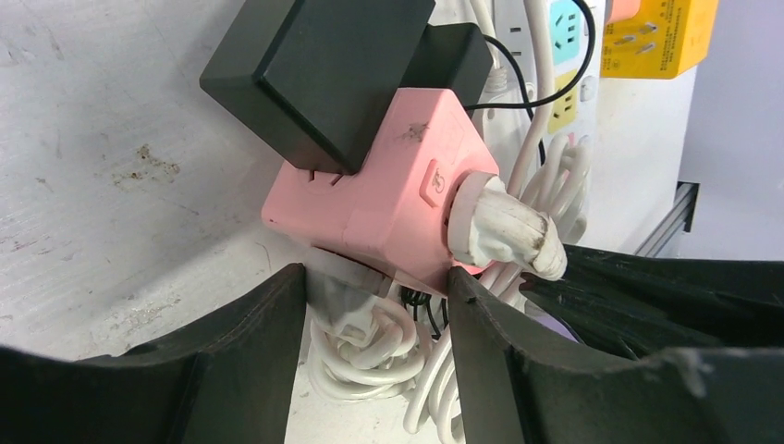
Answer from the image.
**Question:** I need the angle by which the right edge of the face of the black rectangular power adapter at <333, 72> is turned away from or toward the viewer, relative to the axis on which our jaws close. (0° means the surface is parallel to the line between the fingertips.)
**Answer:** 45 degrees away

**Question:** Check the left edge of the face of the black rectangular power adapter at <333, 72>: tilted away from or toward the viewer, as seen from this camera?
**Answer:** toward

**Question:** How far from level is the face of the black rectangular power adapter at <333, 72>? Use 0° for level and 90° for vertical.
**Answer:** 9 degrees

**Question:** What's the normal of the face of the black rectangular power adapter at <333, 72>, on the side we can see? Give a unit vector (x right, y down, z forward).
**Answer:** [0.71, 0.15, -0.69]

